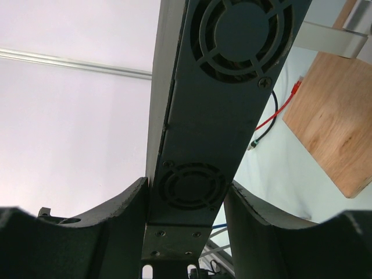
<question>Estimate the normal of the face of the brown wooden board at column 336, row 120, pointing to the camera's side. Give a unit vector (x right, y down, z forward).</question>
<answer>[-0.97, -0.09, -0.23]</answer>
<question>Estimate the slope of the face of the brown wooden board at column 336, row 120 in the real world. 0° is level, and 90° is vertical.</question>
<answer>2 degrees</answer>
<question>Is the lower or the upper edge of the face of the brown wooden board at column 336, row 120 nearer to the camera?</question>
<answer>the lower edge</answer>
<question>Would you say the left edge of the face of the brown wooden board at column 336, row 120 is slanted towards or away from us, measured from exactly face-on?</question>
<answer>away from us</answer>
